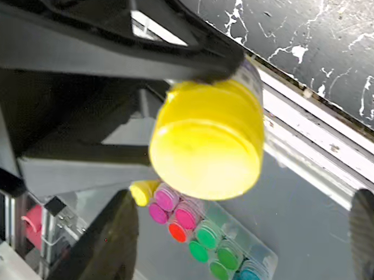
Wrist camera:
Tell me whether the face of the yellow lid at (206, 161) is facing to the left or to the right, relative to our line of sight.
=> Left
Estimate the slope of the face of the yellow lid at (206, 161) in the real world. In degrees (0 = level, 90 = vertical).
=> 16 deg
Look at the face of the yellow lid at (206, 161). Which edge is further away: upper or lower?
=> Lower
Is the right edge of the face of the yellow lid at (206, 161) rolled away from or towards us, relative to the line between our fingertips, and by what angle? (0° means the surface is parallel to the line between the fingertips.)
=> Towards by 10 deg
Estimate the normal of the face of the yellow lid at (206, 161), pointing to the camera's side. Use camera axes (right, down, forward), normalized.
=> (-0.31, 0.63, -0.71)
